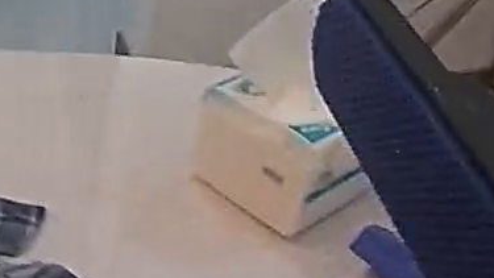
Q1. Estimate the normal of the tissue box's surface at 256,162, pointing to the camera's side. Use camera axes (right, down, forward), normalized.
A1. (-0.66, 0.28, -0.70)

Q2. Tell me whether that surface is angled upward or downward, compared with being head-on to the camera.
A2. downward

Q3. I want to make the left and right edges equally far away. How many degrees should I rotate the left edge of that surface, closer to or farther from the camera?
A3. turn it 43 degrees closer to the camera

